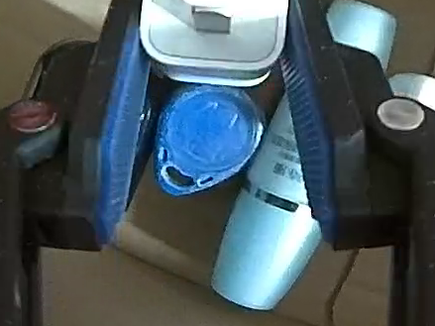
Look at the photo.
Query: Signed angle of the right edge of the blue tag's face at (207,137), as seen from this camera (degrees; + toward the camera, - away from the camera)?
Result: -3
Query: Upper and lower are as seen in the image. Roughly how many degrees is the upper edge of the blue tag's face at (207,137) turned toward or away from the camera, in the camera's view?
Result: 18° toward the camera
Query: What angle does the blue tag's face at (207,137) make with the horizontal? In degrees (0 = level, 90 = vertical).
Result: 16°
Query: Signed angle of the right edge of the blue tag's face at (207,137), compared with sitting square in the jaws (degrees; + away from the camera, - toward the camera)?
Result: 4
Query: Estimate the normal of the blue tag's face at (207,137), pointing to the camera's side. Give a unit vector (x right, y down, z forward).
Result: [0.07, 0.34, -0.94]
